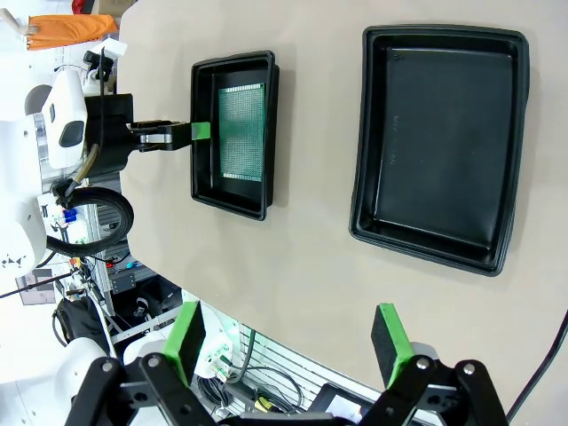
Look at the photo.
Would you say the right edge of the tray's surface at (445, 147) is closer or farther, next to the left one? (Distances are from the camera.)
Closer
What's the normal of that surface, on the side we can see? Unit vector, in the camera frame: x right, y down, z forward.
[-0.63, 0.19, -0.75]
